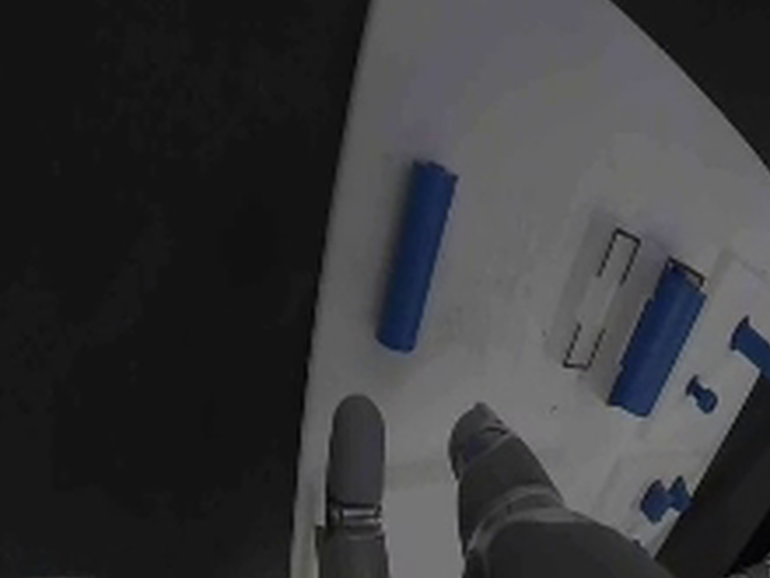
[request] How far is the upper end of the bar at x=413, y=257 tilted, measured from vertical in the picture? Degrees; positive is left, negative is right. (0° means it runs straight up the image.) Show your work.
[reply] Ends: upper x=436, y=163; lower x=393, y=350
Result: -13
